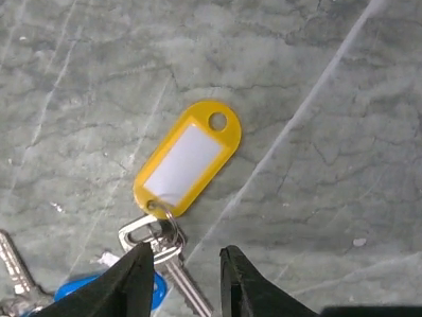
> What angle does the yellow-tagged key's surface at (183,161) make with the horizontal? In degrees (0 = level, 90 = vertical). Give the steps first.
Normal (right, down, forward): (-0.07, 0.31, -0.95)
Up: (-0.06, 0.32, -0.94)
Result: 1 deg
